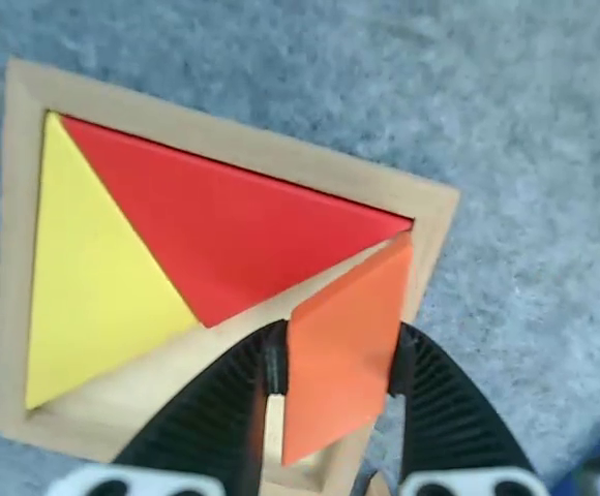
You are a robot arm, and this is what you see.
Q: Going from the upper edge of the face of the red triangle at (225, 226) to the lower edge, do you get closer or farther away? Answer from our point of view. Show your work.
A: Normal (right, down, forward): x=-0.12, y=0.30, z=-0.94
Result: farther away
